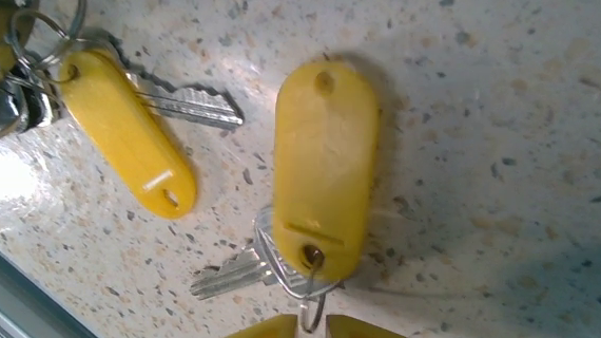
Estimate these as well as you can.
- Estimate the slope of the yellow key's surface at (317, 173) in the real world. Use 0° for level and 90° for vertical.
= 2 degrees
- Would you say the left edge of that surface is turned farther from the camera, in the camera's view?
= yes
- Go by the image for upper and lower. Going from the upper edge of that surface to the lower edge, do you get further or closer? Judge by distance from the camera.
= further
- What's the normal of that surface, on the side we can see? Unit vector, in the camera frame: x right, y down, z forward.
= x=-0.38, y=0.35, z=-0.86
